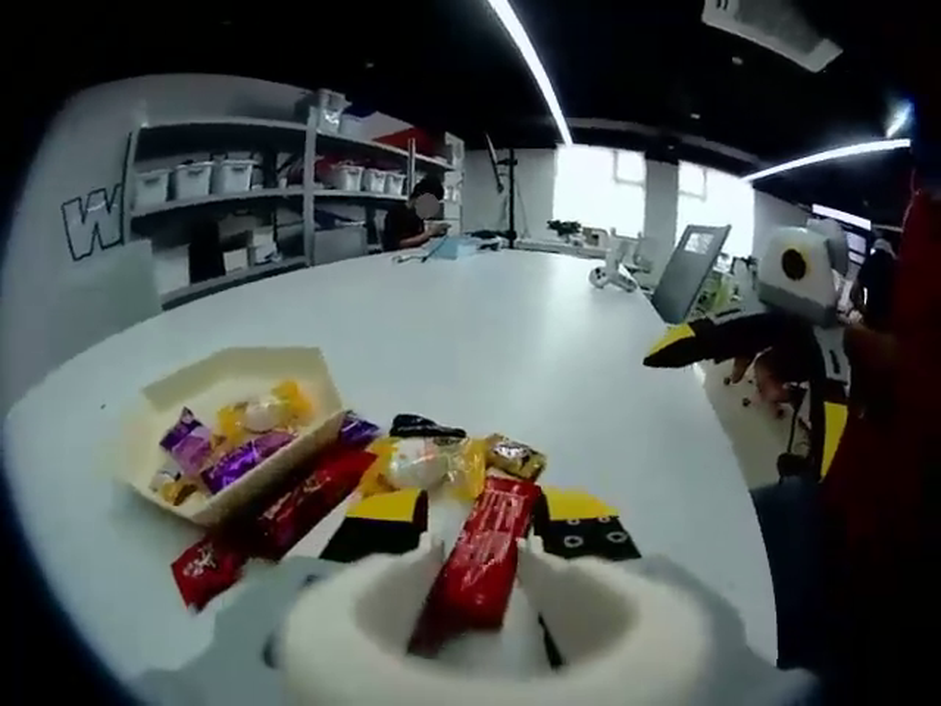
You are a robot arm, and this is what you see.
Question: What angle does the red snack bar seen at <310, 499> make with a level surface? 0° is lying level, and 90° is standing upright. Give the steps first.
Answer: Ends: right <365, 445>; left <257, 551>
Axis, left to right (right, down, forward): x=0.38, y=-0.38, z=0.84
Up: x=0.02, y=-0.92, z=-0.39
Result: 2 degrees

